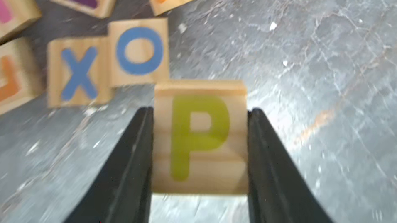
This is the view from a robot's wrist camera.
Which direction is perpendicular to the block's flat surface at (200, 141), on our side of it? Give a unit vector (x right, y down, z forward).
x=0.00, y=0.12, z=-0.99
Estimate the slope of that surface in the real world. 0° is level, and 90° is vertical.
13 degrees.
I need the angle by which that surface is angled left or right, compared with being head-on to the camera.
0 degrees.
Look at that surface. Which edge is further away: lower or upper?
The lower edge.
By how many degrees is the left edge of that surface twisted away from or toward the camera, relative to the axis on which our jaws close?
0 degrees.
